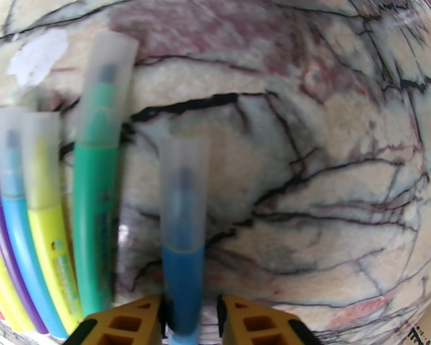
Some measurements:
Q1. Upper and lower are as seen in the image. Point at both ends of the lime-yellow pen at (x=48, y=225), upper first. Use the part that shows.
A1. (x=43, y=112) and (x=79, y=332)

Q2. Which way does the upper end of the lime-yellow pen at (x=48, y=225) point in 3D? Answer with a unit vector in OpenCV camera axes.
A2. x=0.09, y=-0.98, z=-0.17

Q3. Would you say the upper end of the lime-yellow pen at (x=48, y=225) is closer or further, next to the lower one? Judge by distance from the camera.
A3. Closer.

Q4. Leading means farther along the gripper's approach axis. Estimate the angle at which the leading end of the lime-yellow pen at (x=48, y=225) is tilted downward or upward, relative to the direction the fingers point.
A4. Up by 73 degrees.

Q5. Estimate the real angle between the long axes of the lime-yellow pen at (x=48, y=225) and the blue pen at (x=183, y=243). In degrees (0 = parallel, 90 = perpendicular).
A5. 2 degrees.

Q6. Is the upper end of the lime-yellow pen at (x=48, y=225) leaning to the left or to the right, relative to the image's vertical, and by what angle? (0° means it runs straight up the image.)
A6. Left by 9 degrees.

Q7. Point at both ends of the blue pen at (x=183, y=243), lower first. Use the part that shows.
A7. (x=182, y=344) and (x=185, y=137)

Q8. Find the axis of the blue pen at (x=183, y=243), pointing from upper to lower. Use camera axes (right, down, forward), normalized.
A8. x=-0.05, y=0.99, z=0.16

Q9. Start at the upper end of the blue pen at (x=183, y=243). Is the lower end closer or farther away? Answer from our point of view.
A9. Farther away.

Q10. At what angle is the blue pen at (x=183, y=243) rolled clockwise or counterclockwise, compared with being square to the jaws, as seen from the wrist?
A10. CW by 2 degrees.

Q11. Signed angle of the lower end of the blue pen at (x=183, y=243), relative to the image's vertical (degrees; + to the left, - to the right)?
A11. 1

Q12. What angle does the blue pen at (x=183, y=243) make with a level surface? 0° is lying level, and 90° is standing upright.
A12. 4 degrees.

